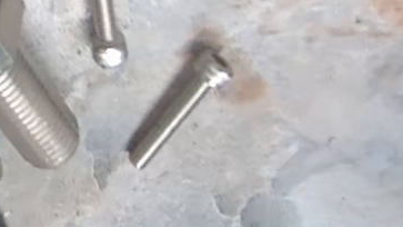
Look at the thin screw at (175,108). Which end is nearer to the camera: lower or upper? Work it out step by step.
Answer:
Ends: upper (220,56); lower (128,160)
Axis, lower to upper (right, down, forward): x=0.63, y=-0.64, z=-0.44
Result: the upper end
